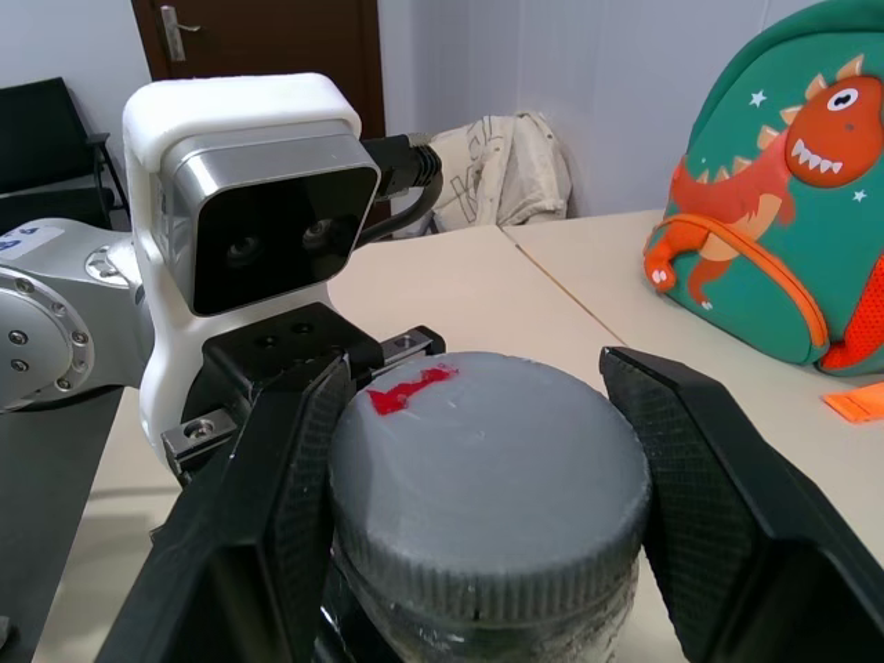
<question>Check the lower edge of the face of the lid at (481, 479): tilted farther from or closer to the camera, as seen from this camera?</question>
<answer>Closer to the camera.</answer>
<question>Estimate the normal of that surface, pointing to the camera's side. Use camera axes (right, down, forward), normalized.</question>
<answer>(-0.02, -0.82, -0.57)</answer>
